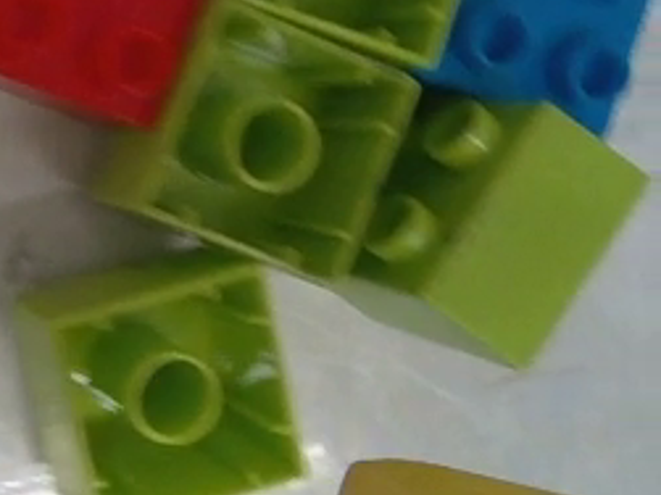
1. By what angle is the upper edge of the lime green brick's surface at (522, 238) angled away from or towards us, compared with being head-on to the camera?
Towards by 7°
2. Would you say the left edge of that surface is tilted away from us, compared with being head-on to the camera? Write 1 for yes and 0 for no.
0
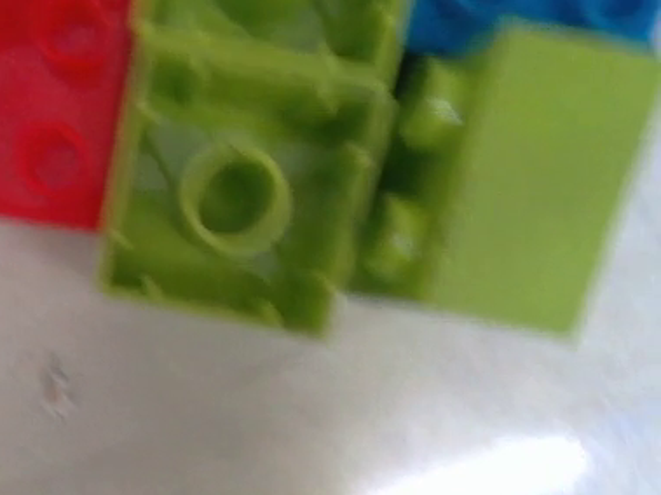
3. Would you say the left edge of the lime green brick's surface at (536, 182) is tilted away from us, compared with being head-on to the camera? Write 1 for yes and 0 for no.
0
